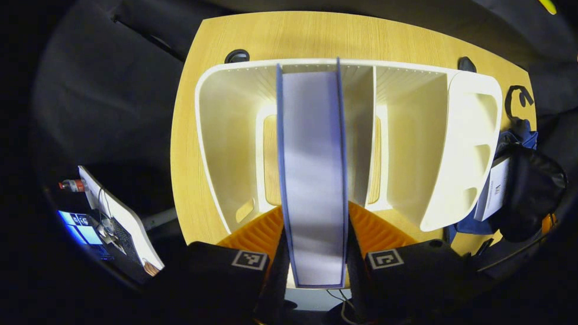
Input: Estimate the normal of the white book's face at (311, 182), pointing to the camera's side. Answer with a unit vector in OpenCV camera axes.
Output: [-0.17, 0.08, -0.98]
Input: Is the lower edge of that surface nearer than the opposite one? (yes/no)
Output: No.
